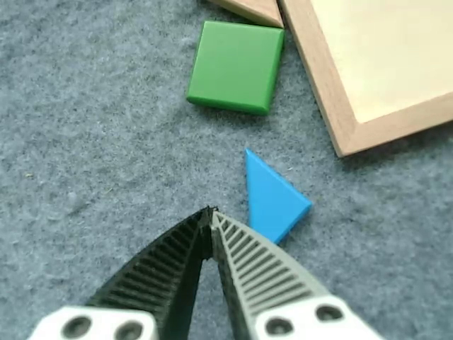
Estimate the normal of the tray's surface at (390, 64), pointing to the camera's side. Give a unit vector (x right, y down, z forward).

[-0.15, -0.09, -0.98]

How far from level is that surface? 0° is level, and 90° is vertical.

1 deg.

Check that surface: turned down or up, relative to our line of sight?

Up.

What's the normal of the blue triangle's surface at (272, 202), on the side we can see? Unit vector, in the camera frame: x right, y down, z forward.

[-0.18, -0.11, -0.98]

